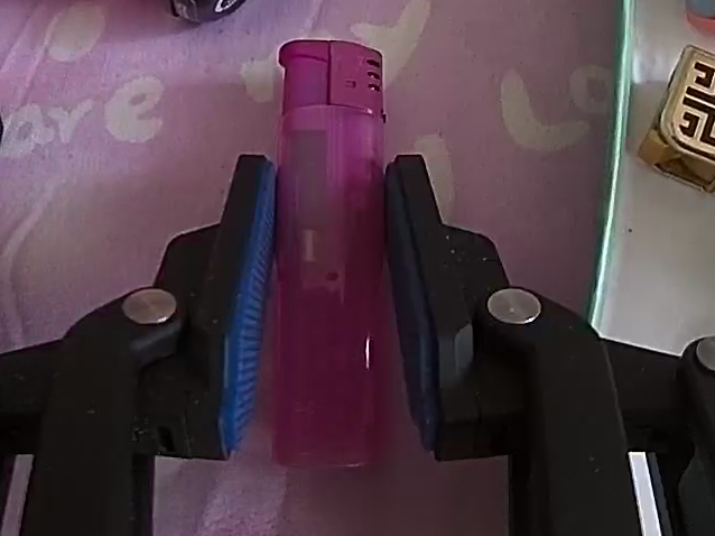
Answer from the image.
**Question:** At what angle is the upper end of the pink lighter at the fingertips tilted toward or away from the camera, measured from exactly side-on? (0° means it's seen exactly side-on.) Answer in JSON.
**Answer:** {"direction": "away", "degrees": 5}

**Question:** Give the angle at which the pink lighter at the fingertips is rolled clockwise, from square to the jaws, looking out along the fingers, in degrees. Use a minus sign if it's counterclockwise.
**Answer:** 0

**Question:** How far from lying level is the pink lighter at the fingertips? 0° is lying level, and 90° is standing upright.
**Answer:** 6 deg

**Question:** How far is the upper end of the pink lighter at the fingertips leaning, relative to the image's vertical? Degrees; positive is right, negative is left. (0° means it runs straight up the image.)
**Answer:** 0

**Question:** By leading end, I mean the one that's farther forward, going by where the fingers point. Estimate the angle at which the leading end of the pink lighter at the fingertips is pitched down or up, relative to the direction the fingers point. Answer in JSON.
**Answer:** {"direction": "up", "degrees": 50}

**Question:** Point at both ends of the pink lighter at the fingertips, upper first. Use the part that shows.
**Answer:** (x=328, y=40) and (x=330, y=466)

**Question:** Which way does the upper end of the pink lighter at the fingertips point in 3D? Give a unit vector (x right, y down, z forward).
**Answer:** [-0.02, -1.00, 0.05]

